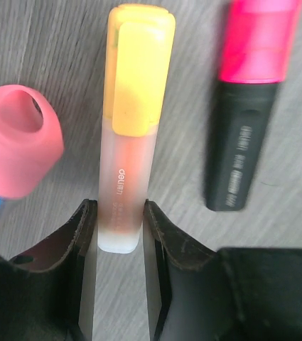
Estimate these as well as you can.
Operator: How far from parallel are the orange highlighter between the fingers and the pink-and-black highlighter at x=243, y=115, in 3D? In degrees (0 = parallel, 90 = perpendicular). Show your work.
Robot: Ends: upper x=143, y=4; lower x=118, y=253
Axis, lower to upper (right, down, forward): (0.13, -0.85, -0.52)
Other ends: upper x=269, y=0; lower x=220, y=212
Other axis, lower to upper: (0.05, -0.85, -0.52)
Result: 5°
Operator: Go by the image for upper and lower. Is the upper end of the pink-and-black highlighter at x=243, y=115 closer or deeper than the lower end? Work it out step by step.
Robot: Ends: upper x=269, y=0; lower x=220, y=212
Axis, lower to upper (right, down, forward): (0.05, -0.85, -0.52)
Result: closer
